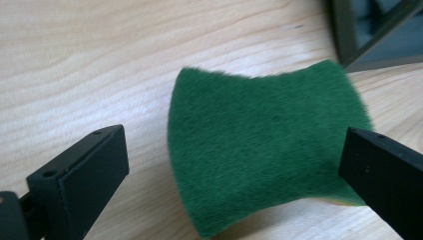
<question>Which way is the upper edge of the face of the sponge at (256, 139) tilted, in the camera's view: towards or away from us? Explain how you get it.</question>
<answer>Normal (right, down, forward): [0.09, -0.30, -0.95]
Result: Away from us.</answer>
